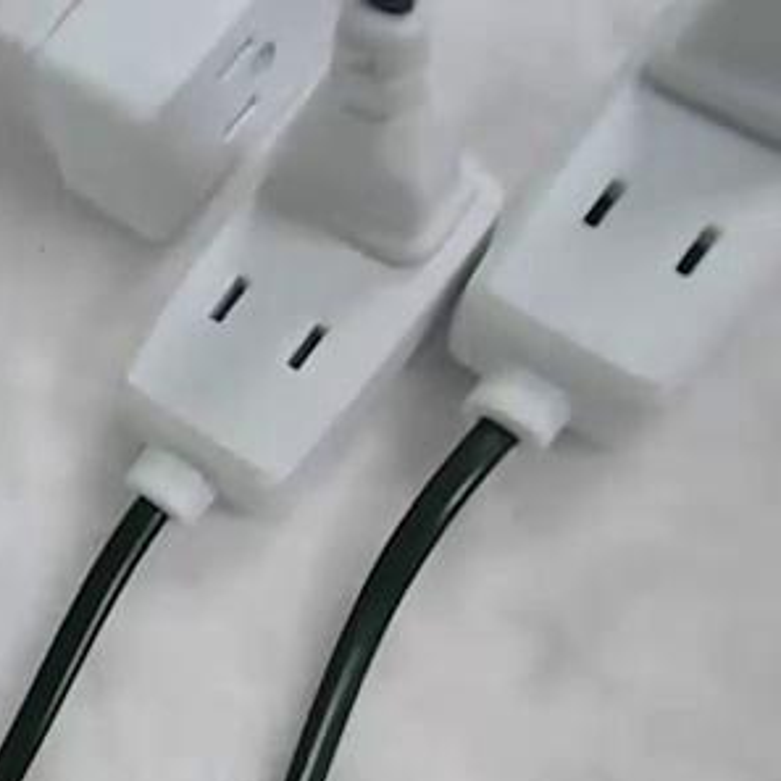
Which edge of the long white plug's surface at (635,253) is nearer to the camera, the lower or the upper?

The lower edge

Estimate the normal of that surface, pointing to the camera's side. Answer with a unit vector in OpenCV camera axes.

(-0.01, -0.25, -0.97)

